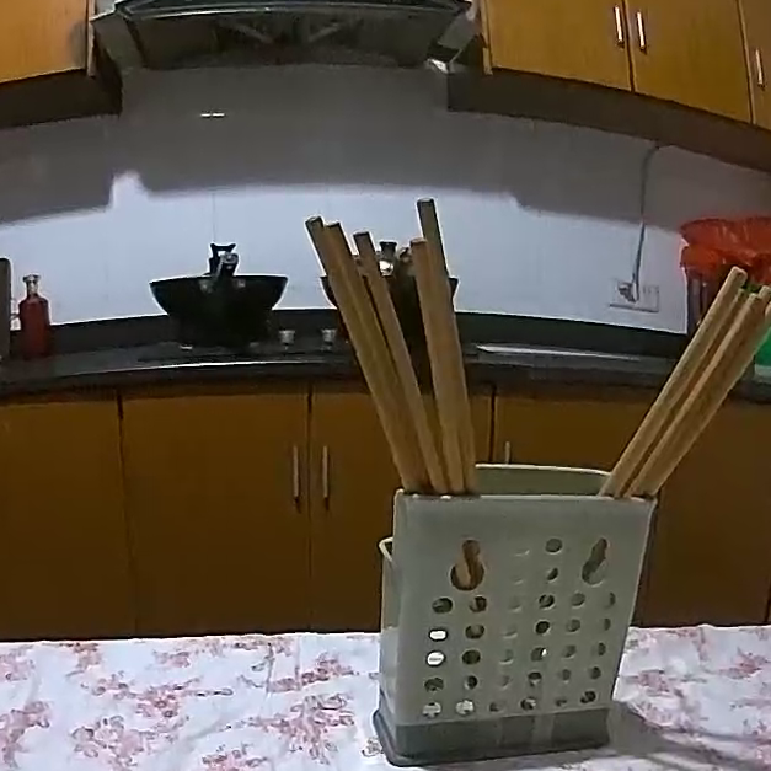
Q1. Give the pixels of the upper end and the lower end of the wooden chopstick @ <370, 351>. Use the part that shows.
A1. <320, 215> and <416, 490>

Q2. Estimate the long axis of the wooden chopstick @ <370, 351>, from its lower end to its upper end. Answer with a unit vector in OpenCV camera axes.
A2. [-0.29, -0.91, -0.29]

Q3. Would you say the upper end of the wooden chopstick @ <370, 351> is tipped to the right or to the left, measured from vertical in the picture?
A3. left

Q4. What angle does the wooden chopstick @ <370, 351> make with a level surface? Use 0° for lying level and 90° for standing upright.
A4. 67°

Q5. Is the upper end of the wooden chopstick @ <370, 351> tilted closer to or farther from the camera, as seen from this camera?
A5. closer

